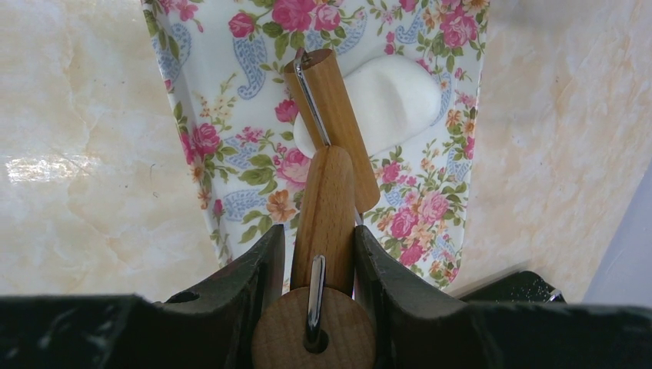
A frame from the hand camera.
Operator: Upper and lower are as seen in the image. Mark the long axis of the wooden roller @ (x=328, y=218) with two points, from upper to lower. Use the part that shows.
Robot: (x=337, y=146) and (x=318, y=293)
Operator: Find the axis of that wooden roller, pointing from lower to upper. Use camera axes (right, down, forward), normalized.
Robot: [0.10, -0.64, 0.76]
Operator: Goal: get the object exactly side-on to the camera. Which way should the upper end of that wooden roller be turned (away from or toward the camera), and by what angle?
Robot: Turn it toward the camera by 47°.
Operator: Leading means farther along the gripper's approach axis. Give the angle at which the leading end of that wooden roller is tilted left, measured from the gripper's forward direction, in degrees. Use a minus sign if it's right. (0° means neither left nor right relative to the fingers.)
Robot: -6
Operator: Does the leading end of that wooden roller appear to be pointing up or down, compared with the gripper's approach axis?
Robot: Down.
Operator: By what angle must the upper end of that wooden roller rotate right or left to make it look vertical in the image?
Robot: Turn it left by 7°.
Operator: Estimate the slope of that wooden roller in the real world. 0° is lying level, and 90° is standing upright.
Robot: 57°.
